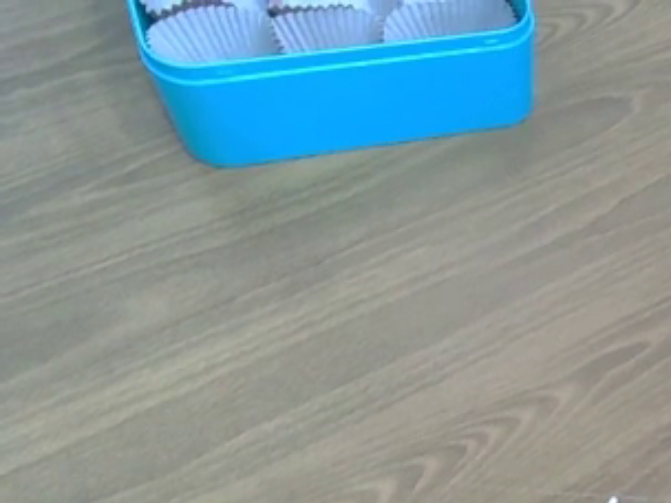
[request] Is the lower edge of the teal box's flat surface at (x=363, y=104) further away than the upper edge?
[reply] Yes.
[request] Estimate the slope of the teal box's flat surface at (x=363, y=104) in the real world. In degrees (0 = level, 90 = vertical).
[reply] 88°.
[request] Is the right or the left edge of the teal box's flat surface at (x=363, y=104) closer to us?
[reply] Left.
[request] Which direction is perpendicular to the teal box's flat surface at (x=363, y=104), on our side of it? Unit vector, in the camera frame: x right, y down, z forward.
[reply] [0.20, 0.78, -0.60]
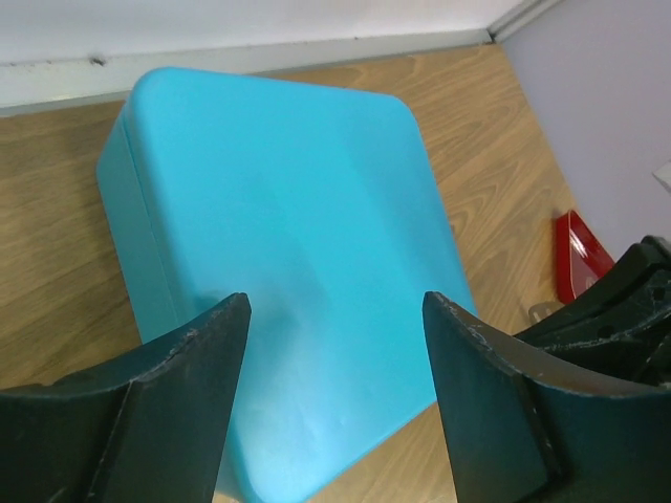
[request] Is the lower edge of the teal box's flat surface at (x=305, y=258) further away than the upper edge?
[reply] No.
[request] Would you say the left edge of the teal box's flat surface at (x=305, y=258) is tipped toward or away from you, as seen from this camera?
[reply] Toward.
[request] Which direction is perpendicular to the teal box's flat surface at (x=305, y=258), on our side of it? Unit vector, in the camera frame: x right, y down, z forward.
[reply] [0.62, -0.26, -0.74]
